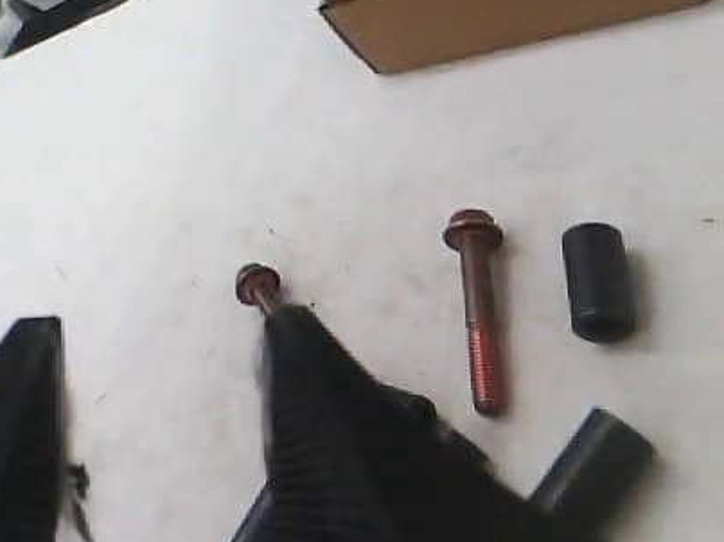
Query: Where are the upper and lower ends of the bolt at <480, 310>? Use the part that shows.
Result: <471, 208> and <490, 417>
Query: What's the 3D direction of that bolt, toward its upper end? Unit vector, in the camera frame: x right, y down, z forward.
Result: x=0.03, y=-0.81, z=0.59
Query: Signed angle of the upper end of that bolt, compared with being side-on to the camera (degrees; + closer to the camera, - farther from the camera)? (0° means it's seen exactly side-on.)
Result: -34
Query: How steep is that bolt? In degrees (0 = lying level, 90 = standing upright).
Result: 4 degrees
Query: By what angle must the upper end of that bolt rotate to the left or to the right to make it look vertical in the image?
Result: Turn it right by 5 degrees
